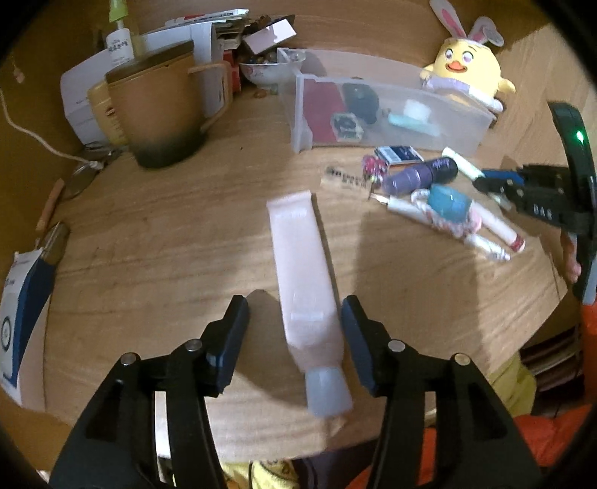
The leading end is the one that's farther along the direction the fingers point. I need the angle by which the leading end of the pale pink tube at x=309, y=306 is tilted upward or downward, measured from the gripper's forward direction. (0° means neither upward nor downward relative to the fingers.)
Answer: 42 degrees up
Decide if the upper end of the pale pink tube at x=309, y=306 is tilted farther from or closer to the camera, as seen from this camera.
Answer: Farther
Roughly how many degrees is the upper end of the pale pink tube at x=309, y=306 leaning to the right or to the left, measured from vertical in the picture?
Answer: 10 degrees left
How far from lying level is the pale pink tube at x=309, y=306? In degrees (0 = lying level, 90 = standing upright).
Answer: 0 degrees
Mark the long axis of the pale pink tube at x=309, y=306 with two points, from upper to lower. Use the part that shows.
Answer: x=289, y=194 and x=329, y=418
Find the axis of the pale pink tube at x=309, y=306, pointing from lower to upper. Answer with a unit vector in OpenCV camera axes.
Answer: [-0.15, -0.83, 0.53]
